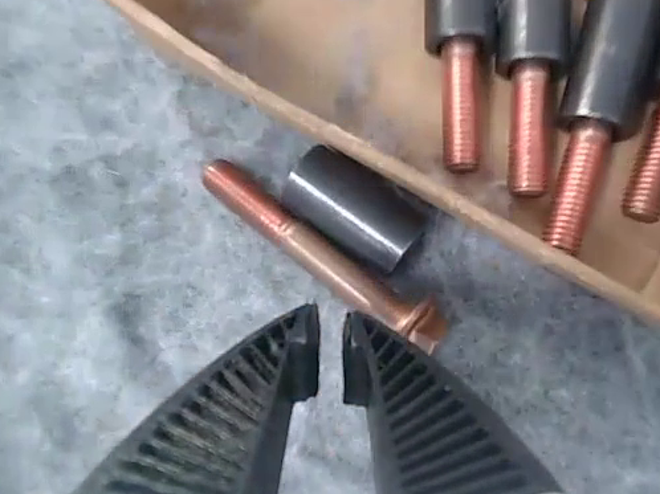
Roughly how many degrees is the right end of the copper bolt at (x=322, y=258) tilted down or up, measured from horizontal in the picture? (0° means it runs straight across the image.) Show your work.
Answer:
Ends: right (x=436, y=345); left (x=204, y=169)
Result: 37° down.
